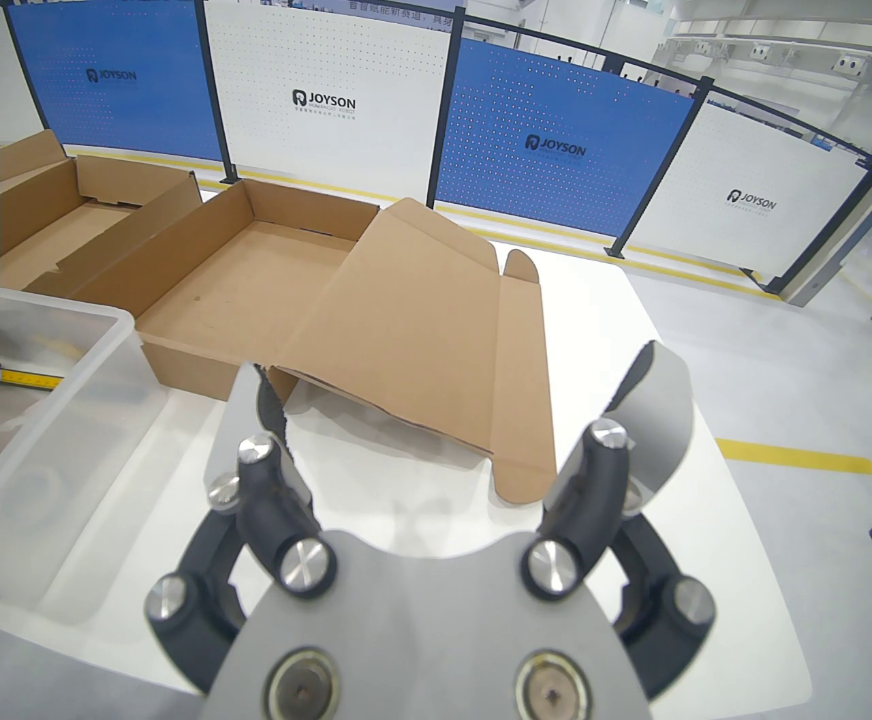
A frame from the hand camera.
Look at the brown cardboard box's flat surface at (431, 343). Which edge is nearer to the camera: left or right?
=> The left edge.
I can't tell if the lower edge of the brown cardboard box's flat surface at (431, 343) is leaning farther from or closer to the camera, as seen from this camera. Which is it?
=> Closer to the camera.
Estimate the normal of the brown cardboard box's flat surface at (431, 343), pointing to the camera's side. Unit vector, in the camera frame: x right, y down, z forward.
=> (0.43, -0.57, -0.70)
